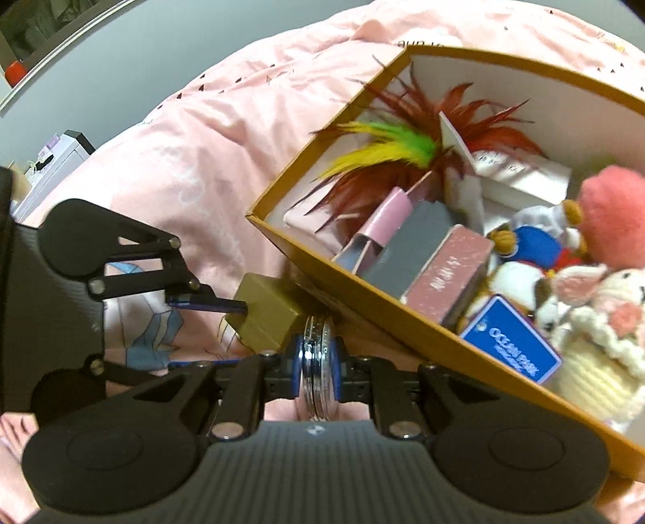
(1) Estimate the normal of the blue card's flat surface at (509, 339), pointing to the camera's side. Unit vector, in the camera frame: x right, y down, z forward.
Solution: (-0.36, 0.04, -0.93)
